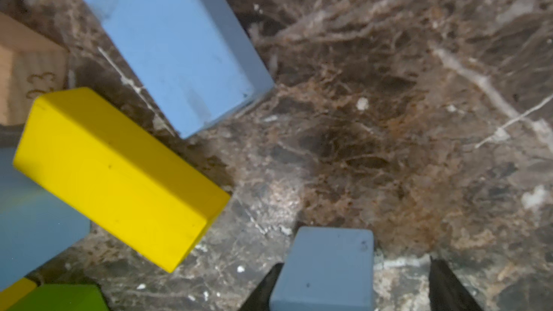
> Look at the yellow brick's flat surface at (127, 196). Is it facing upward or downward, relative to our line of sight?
downward
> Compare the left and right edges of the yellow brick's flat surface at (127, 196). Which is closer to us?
the right edge
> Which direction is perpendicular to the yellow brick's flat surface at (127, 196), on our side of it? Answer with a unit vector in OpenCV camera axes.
(-0.35, 0.39, -0.85)
